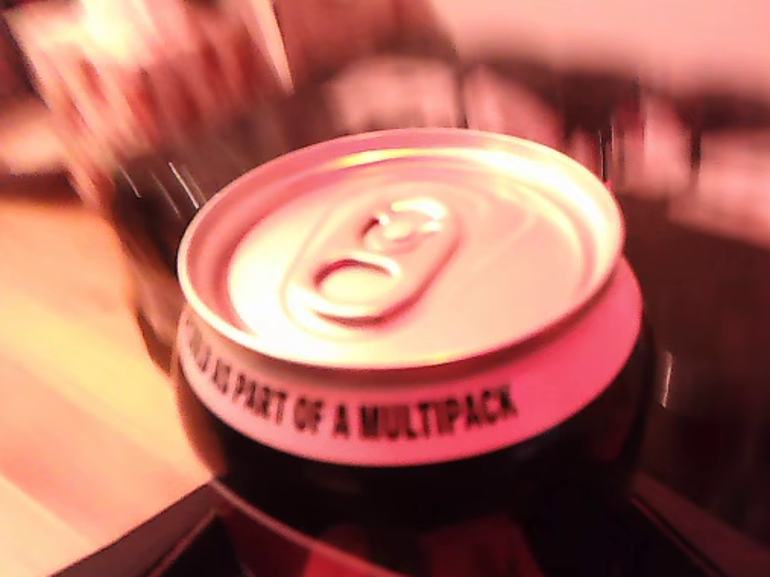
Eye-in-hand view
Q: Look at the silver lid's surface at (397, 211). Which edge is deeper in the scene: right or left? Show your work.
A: Normal (right, down, forward): (-0.15, -0.75, -0.65)
Result: left
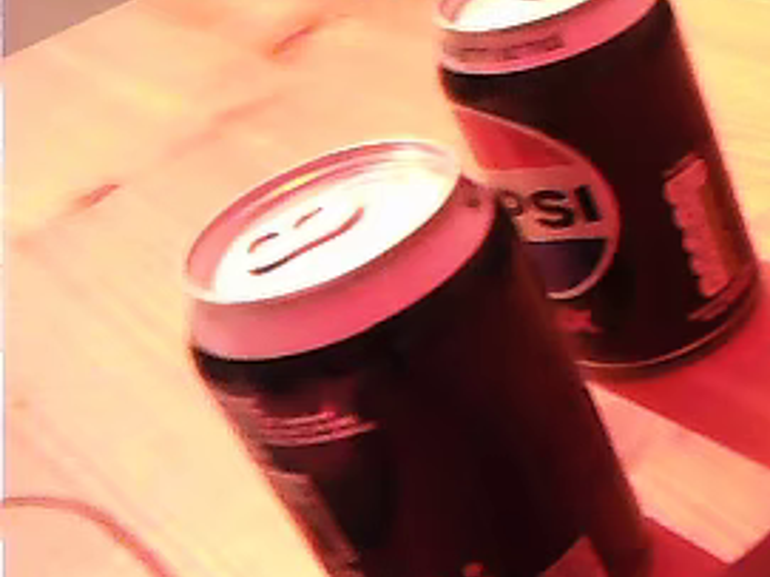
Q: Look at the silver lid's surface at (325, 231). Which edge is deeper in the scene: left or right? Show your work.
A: Normal (right, down, forward): (-0.39, -0.78, -0.48)
Result: left
